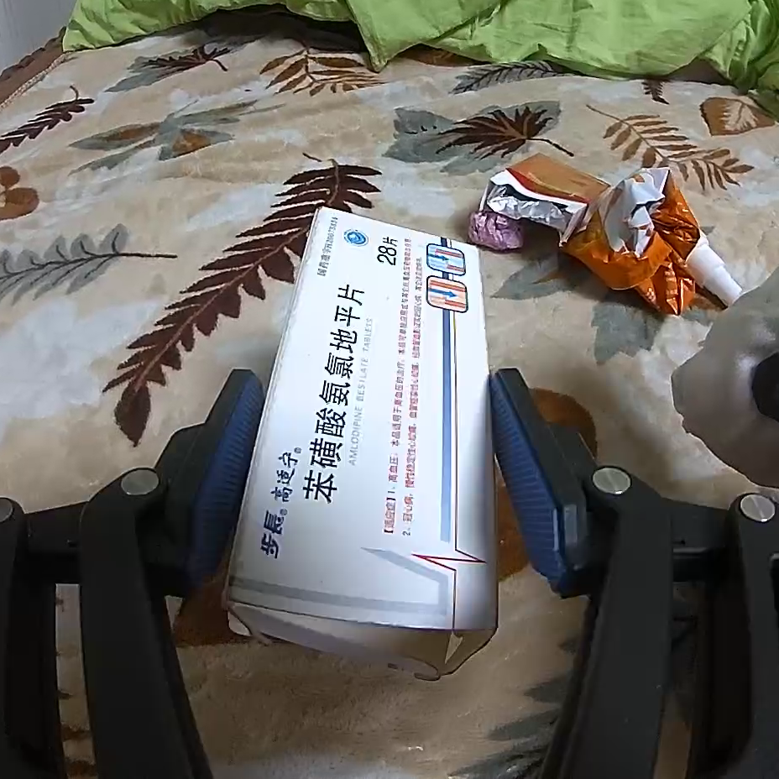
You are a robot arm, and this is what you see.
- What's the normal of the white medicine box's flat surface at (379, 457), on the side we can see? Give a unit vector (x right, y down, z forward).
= [0.24, -0.52, -0.82]
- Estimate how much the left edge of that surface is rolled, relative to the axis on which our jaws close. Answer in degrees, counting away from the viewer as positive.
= -12
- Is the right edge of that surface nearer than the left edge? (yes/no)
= No.
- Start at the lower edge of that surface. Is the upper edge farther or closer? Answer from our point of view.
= Farther.
